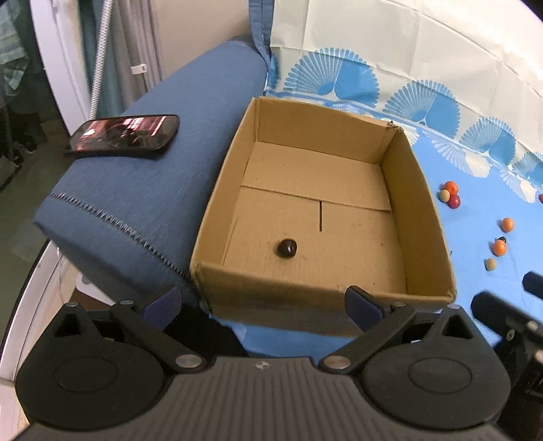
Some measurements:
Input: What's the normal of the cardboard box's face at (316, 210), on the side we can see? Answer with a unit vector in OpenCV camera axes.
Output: (0.09, -0.59, -0.80)
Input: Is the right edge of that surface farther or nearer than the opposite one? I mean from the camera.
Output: farther
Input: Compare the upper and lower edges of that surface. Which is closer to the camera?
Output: lower
